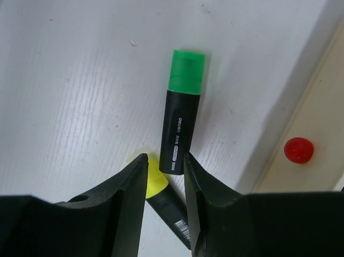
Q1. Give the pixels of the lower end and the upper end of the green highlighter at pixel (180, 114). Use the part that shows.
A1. (168, 174) and (192, 51)

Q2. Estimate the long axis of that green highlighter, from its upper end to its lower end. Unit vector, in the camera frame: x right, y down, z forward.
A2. [-0.18, 0.95, 0.26]

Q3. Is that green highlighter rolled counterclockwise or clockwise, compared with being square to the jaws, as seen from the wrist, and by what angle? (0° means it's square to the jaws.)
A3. Clockwise by 14°

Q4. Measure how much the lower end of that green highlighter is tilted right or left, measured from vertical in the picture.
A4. Left by 11°

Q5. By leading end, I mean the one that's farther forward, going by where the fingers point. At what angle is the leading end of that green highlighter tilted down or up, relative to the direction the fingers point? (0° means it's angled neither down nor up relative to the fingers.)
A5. Up by 56°

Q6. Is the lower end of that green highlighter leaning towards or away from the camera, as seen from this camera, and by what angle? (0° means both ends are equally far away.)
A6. Away by 12°

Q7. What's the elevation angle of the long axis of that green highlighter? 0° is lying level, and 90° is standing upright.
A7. 2°

